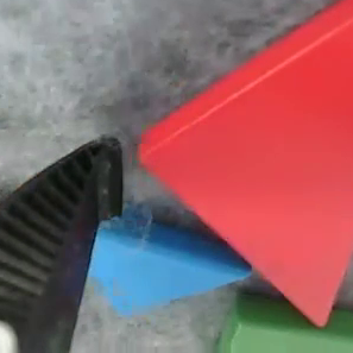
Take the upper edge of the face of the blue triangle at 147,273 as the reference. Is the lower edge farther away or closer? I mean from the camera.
Farther away.
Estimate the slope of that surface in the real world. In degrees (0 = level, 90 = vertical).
4°.
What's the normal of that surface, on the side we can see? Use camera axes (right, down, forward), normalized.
x=-0.05, y=0.68, z=-0.73
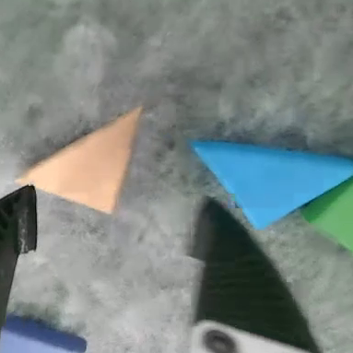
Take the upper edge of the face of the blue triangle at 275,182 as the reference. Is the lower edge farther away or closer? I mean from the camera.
Farther away.
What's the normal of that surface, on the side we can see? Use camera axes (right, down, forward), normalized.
x=0.06, y=0.42, z=-0.91
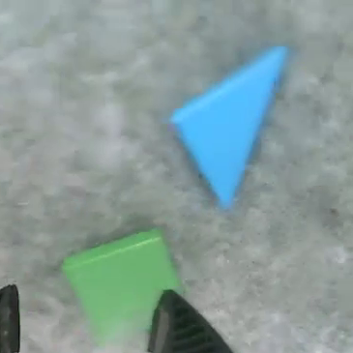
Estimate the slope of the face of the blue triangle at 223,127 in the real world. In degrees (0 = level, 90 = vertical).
4°.
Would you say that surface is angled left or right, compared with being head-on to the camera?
Right.
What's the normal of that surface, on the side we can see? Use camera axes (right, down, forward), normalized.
x=0.25, y=0.34, z=-0.91
